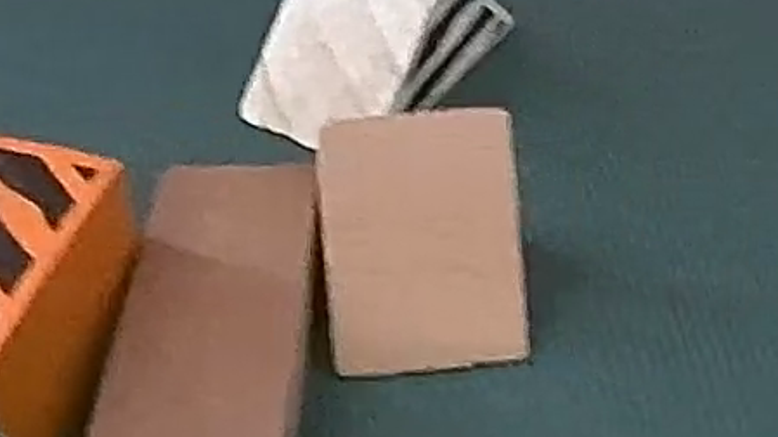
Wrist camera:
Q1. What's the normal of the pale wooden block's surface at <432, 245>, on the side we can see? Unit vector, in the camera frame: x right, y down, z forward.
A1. [0.07, -0.05, -1.00]

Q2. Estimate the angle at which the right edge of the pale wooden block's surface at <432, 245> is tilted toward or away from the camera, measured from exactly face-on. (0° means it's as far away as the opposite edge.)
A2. 6 degrees away from the camera

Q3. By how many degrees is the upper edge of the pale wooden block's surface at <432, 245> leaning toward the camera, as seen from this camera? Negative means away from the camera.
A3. -2

